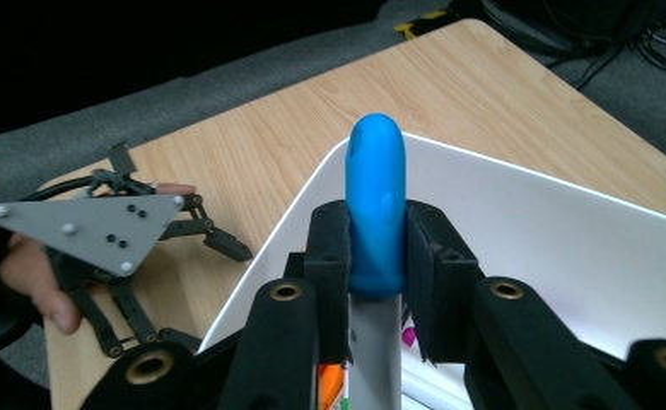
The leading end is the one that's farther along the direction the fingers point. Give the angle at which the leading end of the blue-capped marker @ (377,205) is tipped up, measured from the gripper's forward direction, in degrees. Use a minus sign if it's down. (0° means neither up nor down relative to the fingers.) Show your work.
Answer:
Ends: upper (376,113); lower (378,298)
Axis, lower to upper (right, down, forward): x=0.00, y=-0.99, z=0.14
Fingers: x=0.02, y=-0.31, z=0.95
Result: 64
